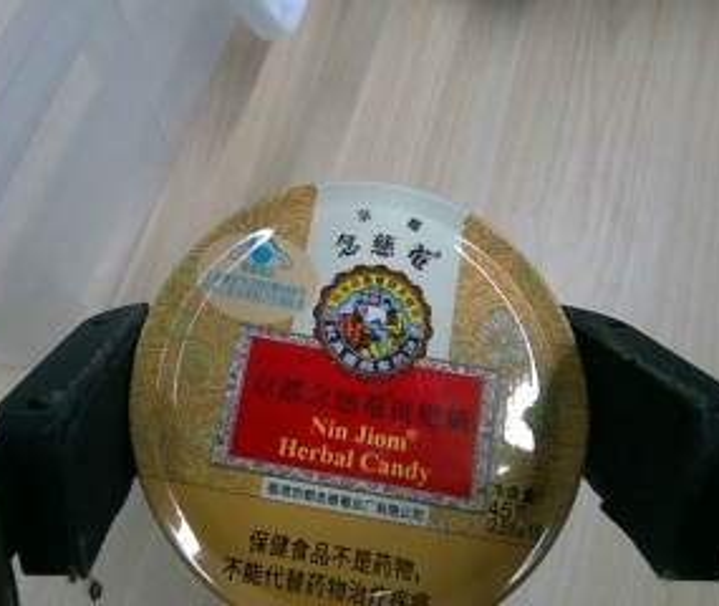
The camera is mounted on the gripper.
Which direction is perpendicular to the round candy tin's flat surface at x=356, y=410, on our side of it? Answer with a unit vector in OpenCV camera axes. (0.09, -0.18, -0.98)
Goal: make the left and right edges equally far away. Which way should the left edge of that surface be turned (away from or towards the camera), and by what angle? turn it 5° away from the camera
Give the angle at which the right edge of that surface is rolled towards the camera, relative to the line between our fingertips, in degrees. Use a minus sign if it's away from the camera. 1
